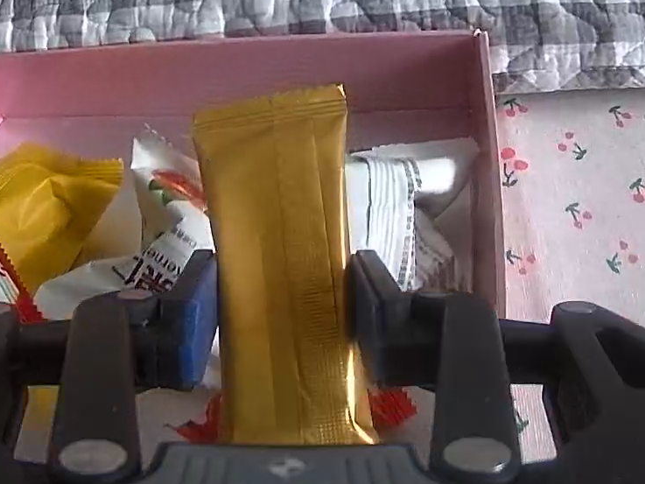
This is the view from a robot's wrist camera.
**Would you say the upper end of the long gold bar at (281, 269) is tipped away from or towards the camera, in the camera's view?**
away from the camera

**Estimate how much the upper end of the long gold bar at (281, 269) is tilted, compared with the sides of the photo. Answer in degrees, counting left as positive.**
3

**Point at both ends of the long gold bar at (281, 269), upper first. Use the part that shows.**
(272, 87) and (290, 450)

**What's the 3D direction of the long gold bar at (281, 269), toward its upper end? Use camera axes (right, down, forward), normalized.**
[-0.07, -0.98, 0.19]

